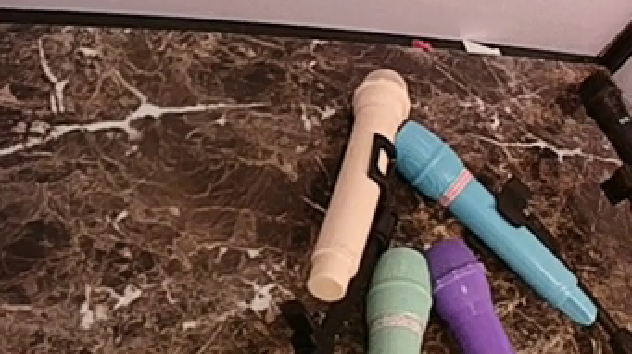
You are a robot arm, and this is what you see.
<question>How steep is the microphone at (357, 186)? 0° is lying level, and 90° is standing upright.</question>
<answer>1 degree</answer>
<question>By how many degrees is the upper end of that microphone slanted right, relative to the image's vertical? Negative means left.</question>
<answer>15</answer>
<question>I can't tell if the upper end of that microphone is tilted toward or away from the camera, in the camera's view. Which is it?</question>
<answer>away</answer>
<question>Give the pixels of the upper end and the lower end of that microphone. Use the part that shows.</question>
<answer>(387, 69) and (323, 301)</answer>
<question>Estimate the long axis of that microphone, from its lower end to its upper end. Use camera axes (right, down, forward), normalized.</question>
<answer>(0.23, -0.67, 0.70)</answer>
